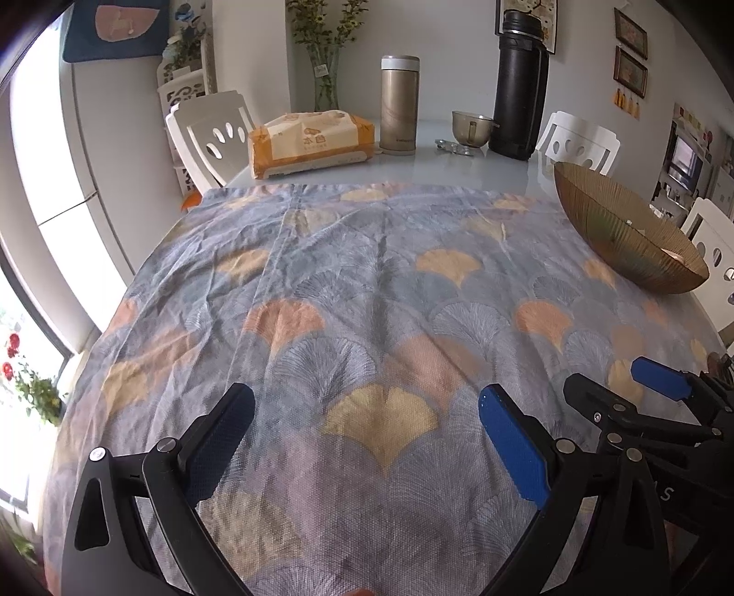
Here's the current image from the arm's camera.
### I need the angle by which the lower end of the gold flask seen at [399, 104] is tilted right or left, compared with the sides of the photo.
3 degrees left

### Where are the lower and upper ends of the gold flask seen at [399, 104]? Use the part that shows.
[396, 155] and [402, 55]

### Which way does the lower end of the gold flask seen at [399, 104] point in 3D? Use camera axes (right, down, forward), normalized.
x=-0.03, y=0.73, z=0.68

